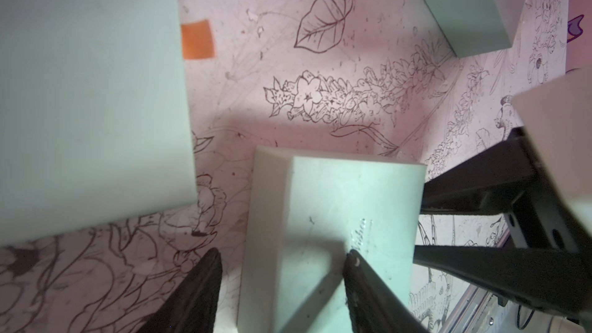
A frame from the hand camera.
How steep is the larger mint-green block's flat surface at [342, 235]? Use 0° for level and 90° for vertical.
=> 1°
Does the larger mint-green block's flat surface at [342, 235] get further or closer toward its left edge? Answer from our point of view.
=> Closer
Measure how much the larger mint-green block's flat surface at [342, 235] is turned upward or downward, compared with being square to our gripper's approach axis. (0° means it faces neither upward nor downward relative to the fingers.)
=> 20° up
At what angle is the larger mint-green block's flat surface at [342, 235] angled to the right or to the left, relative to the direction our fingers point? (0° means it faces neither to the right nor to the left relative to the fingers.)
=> 29° right
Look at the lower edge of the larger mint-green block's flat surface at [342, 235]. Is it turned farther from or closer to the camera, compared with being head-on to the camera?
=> Farther
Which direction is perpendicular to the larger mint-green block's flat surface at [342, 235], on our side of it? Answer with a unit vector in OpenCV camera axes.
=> [0.52, 0.19, -0.83]
